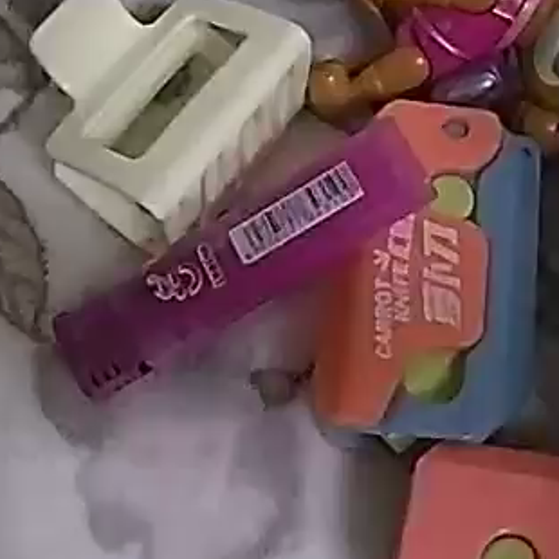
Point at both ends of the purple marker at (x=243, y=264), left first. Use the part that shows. (x=68, y=366) and (x=416, y=159)
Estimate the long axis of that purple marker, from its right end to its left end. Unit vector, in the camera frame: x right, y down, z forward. (-0.85, 0.50, 0.15)
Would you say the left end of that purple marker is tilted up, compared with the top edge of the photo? no
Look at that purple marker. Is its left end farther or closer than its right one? farther
